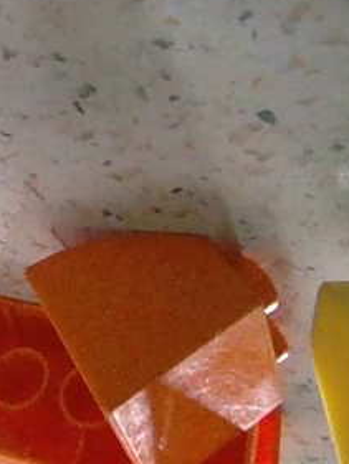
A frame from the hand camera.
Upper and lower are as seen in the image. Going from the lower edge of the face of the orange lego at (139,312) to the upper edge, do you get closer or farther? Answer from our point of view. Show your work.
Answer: Normal (right, down, forward): (-0.20, -0.59, -0.78)
Result: Farther
